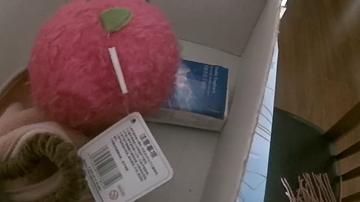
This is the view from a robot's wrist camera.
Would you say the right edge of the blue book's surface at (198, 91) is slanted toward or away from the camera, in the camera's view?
away

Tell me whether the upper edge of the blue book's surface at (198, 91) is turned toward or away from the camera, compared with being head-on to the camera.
away

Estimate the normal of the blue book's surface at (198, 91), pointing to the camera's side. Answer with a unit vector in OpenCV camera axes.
x=0.12, y=-0.46, z=-0.88

